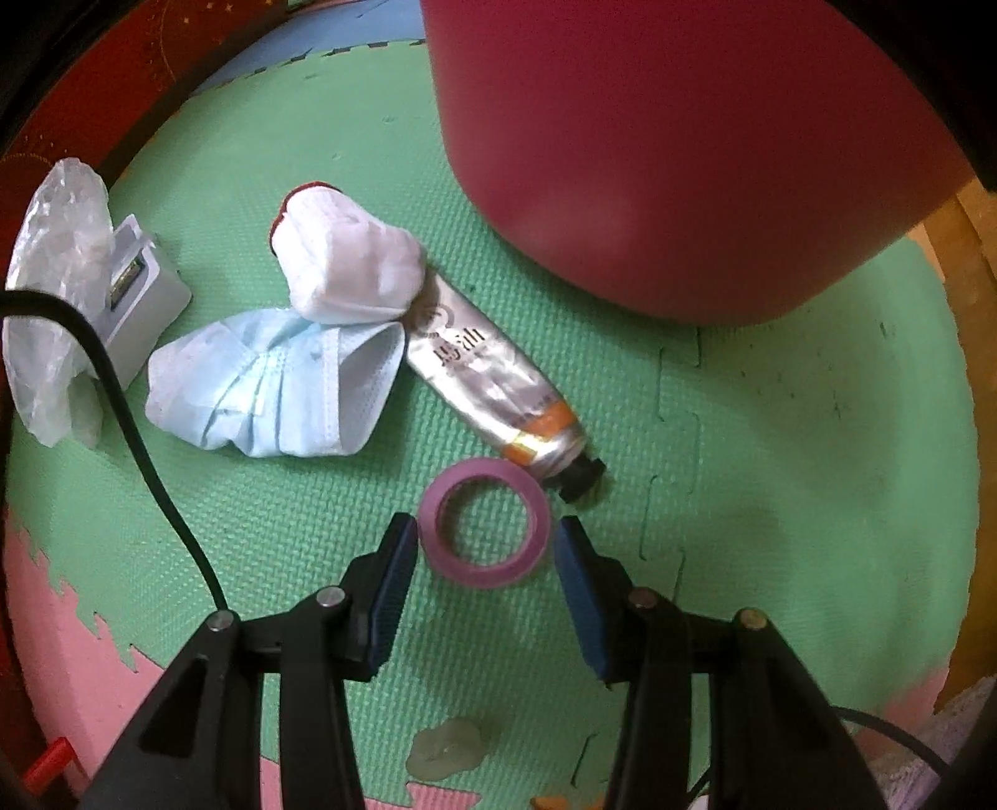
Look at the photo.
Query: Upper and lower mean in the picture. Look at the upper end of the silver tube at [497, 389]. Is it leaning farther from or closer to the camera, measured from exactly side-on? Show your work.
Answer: Ends: upper [402, 292]; lower [590, 489]
Axis, lower to upper (right, down, forward): x=-0.66, y=-0.70, z=0.27
Result: Farther
